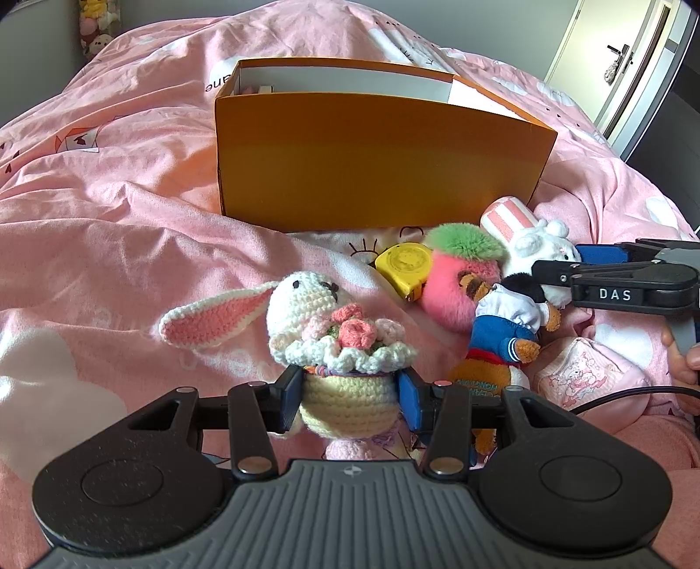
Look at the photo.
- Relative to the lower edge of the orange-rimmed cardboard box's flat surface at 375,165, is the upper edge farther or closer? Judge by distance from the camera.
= Closer.
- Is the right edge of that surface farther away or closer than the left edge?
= Farther away.
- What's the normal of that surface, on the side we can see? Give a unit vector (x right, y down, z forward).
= [0.23, 0.72, -0.66]
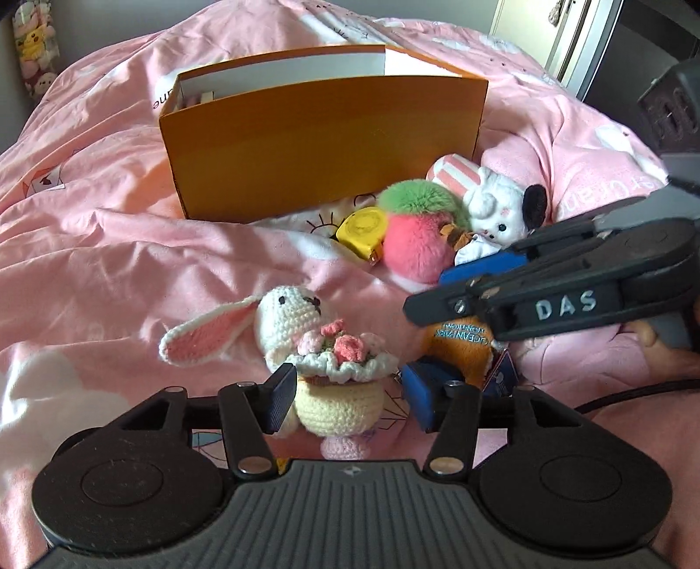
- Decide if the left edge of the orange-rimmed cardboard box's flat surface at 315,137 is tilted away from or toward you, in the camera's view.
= Toward me.
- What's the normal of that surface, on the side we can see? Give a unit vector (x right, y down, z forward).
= [0.38, 0.70, -0.61]
